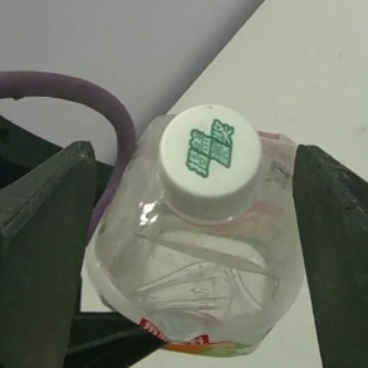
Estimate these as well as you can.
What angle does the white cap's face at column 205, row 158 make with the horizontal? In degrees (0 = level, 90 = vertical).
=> 30°
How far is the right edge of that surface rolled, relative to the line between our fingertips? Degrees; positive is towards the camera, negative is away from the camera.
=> -3
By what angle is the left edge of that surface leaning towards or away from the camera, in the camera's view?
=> towards by 3°
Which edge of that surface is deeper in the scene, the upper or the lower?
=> upper
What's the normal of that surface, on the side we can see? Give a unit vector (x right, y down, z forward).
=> (0.02, -0.36, -0.93)
